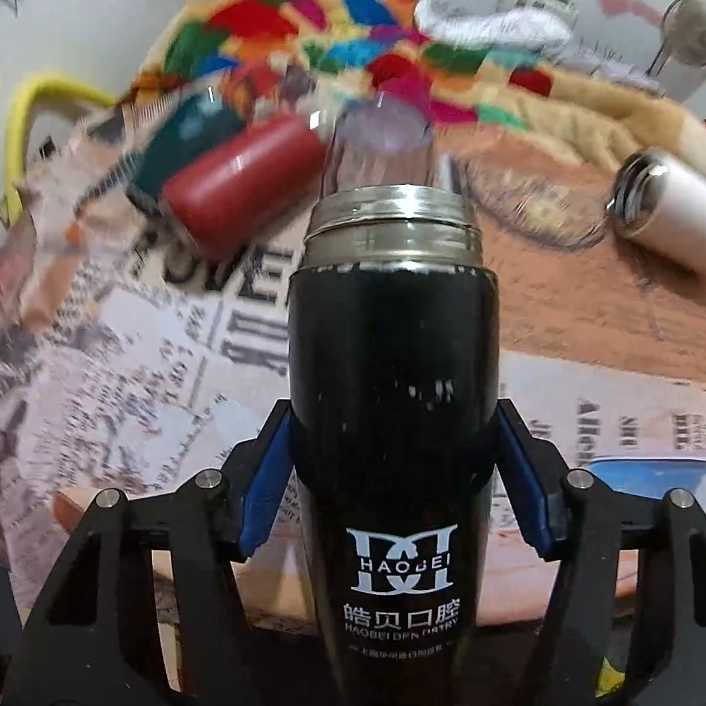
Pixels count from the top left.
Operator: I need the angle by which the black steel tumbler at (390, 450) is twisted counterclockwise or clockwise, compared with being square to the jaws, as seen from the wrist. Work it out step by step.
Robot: Ends: upper (397, 185); lower (383, 705)
Axis, lower to upper (right, down, forward): [0.03, -1.00, -0.02]
Fingers: [0.10, -0.37, 0.93]
Result: CW by 1 deg
